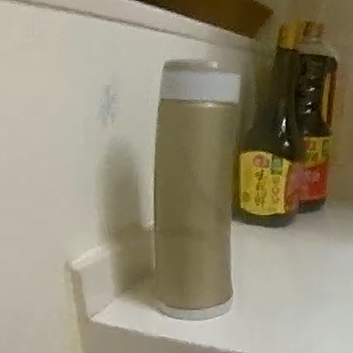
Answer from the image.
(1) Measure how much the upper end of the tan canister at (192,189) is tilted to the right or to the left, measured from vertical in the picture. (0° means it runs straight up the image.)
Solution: 2 deg to the right
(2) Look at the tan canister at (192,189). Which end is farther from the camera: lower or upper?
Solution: The lower end
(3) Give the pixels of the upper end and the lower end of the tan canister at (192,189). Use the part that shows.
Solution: (205,60) and (194,319)
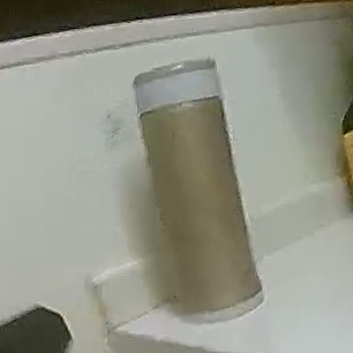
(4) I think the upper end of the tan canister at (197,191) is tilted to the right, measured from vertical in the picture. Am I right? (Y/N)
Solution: N
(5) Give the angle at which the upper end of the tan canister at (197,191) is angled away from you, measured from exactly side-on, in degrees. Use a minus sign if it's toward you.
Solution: -8
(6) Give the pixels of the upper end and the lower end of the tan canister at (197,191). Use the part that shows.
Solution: (176,64) and (225,318)
